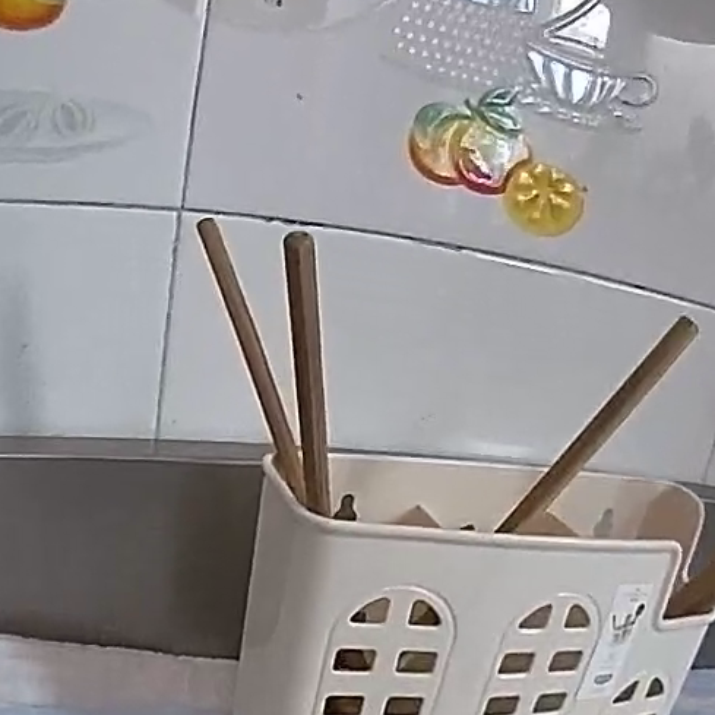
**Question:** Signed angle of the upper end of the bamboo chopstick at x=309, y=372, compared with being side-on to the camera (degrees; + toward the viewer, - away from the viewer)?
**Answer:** 35

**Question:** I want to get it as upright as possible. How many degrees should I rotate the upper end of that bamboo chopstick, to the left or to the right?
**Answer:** turn it 12° to the right

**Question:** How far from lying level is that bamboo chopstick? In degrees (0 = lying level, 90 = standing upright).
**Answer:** 66°

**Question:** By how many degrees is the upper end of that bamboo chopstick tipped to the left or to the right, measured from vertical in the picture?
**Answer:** 4° to the left

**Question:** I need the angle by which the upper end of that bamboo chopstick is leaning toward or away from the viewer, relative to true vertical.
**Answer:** 22° toward the viewer

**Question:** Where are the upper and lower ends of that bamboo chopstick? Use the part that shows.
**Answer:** x=297, y=230 and x=319, y=516

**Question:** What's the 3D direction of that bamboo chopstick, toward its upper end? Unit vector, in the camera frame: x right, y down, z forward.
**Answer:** [-0.02, -0.84, -0.54]

